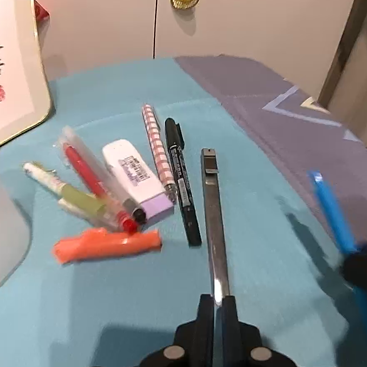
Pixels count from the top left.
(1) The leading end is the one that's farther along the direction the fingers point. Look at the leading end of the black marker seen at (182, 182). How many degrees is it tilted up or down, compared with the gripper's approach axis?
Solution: up by 45 deg
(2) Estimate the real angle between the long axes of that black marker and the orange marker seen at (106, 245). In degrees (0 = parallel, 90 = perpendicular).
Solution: 87 deg
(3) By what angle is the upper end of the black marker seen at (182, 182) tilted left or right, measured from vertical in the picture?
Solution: left by 11 deg
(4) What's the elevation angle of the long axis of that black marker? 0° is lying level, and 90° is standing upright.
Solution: 2 deg
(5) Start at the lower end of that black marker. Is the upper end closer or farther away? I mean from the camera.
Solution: farther away
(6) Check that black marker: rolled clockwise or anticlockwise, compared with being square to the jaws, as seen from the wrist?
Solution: anticlockwise
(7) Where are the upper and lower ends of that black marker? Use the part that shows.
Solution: (170, 117) and (195, 247)
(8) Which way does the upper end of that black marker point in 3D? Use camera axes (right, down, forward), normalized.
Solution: (-0.15, -0.72, 0.68)
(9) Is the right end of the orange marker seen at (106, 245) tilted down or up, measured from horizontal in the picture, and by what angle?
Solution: up by 4 deg
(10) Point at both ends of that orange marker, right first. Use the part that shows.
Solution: (161, 241) and (52, 249)
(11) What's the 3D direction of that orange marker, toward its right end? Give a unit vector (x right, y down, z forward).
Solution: (0.99, -0.03, 0.11)
